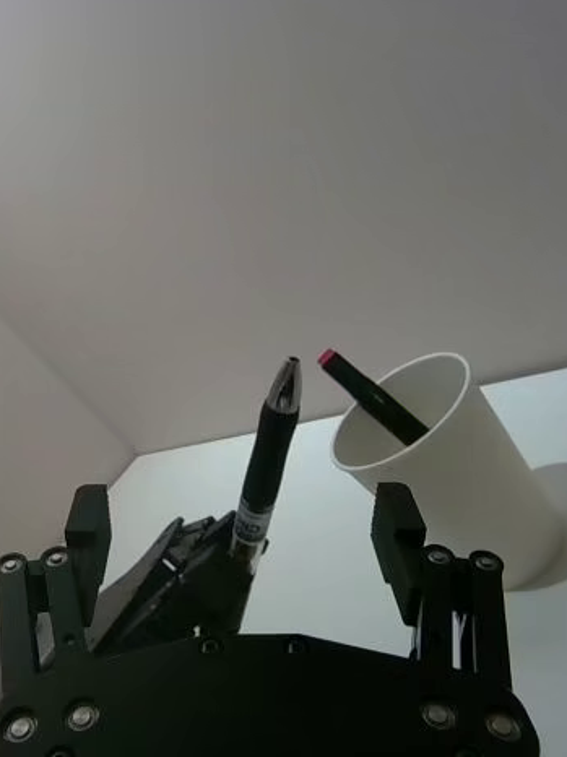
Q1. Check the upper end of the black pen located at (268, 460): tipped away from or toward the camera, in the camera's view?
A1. toward the camera

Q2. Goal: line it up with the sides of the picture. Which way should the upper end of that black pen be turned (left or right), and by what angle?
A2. turn it left by 14 deg

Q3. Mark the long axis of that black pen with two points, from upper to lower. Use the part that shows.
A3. (294, 357) and (241, 566)

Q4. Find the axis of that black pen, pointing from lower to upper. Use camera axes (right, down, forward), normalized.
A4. [0.21, -0.84, -0.50]

